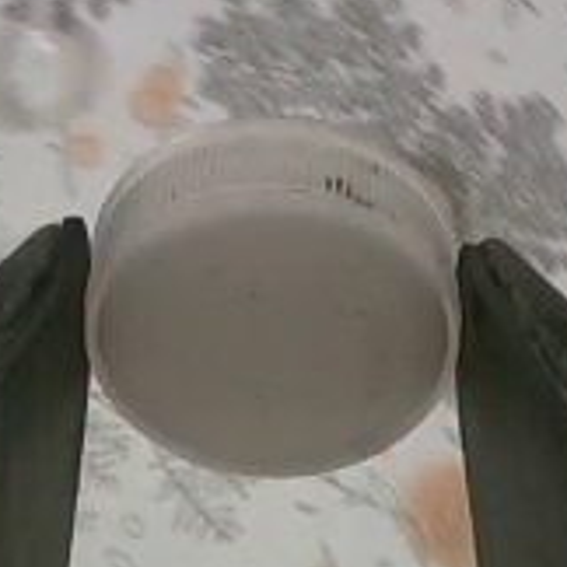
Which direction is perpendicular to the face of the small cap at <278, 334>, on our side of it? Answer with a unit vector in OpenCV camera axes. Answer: (-0.03, 0.58, -0.82)
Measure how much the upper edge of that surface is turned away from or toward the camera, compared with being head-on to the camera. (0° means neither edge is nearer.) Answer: toward the camera by 37°
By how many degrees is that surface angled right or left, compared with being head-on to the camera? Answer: left by 2°
